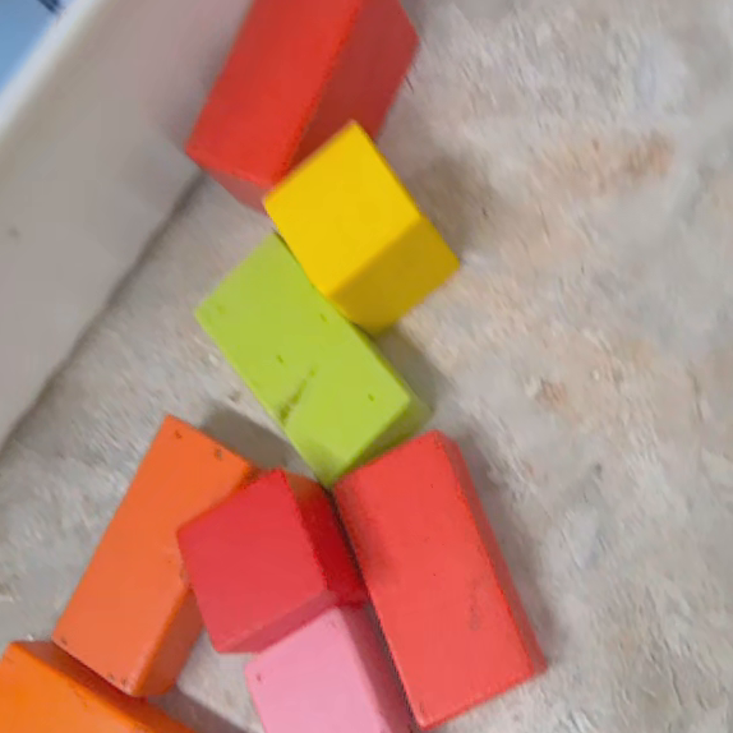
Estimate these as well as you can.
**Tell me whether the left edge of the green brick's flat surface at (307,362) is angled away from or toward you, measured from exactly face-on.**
away

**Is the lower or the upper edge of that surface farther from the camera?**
upper

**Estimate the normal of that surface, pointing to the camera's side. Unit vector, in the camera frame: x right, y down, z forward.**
[-0.42, -0.26, -0.87]

